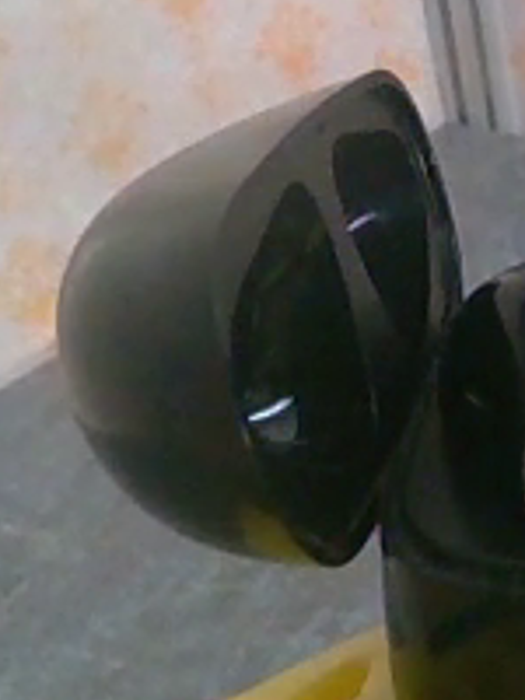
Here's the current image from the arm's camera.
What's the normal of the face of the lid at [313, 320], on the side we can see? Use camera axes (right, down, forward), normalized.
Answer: (0.81, -0.26, -0.52)
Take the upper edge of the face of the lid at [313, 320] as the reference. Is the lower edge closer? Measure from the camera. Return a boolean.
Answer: true
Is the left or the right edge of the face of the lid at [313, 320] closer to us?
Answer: left
